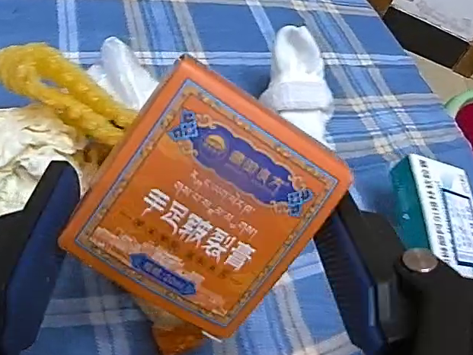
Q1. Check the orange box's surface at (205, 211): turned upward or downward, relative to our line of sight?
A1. Down.

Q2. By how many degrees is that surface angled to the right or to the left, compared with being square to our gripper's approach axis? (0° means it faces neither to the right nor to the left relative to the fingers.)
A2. Right by 2 degrees.

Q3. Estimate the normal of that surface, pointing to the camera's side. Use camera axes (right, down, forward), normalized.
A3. x=0.12, y=0.23, z=-0.97

